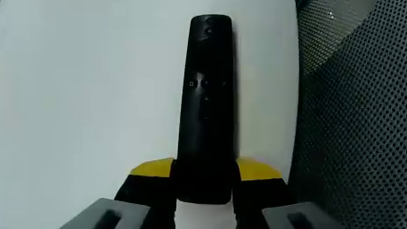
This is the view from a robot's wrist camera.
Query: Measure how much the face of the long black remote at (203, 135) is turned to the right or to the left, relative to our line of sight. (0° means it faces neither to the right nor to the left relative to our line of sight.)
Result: 4° left.
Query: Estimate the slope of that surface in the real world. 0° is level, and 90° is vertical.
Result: 3°.
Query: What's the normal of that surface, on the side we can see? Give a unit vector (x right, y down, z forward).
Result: (-0.06, -0.15, -0.99)
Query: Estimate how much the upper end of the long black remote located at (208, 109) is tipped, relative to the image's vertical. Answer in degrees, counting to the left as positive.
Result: -1
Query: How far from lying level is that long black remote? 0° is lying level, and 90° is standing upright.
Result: 3°.
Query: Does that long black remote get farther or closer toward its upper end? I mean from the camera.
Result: Farther.
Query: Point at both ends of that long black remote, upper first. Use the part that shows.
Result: (210, 15) and (206, 203)
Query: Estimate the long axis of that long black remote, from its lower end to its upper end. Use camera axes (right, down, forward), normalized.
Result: (0.03, -0.99, 0.14)
